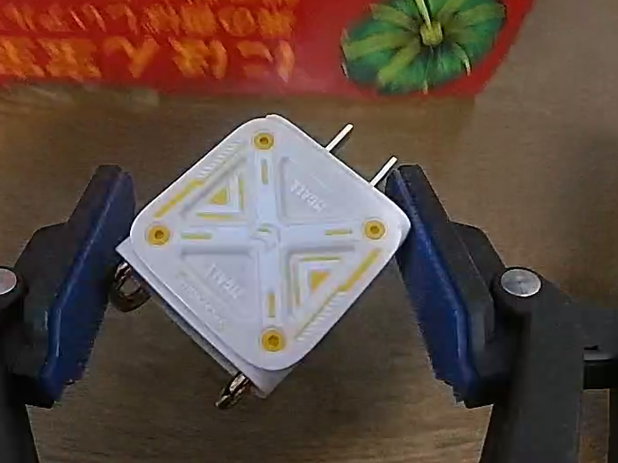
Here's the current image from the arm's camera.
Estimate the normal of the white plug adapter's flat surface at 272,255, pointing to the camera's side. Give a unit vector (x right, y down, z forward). x=0.11, y=-0.34, z=-0.93
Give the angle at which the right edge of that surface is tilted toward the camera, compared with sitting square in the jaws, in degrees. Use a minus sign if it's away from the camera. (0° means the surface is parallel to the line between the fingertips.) -1
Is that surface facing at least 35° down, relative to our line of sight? No.
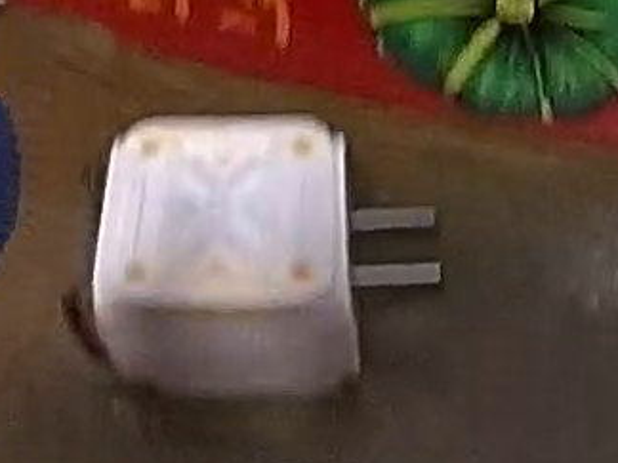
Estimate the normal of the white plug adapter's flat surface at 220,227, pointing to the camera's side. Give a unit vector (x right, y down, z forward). x=-0.09, y=-0.56, z=-0.82
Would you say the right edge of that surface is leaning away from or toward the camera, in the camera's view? Toward the camera.
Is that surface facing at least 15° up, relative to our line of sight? Yes.
